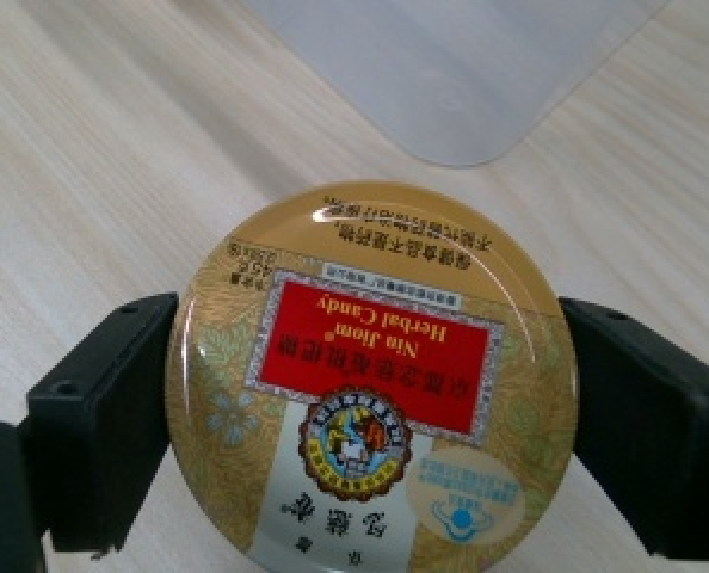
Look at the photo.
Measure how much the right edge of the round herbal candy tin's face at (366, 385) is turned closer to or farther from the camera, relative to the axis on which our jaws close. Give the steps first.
Normal (right, down, forward): x=0.08, y=-0.21, z=-0.97
Line between the fingertips: x=1.00, y=0.01, z=0.09
Result: 0°

